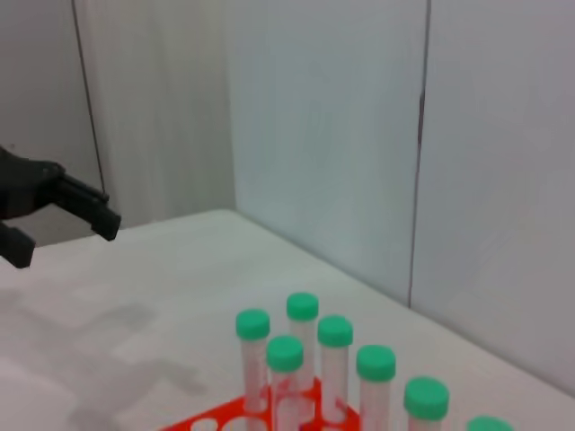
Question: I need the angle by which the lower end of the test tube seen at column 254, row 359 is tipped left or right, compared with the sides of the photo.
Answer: 3 deg right

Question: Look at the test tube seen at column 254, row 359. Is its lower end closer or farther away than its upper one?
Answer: farther away

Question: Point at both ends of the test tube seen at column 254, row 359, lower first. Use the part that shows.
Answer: column 257, row 412 and column 251, row 309

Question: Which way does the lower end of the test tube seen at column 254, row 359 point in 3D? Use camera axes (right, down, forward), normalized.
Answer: [0.01, 0.85, 0.53]

